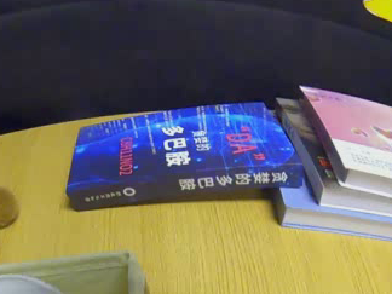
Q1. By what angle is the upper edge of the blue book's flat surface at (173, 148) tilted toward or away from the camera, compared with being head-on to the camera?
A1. away by 56 degrees

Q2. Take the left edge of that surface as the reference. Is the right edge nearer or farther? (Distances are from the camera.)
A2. nearer

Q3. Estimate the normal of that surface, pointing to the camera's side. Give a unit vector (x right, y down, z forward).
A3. [-0.17, -0.81, -0.55]

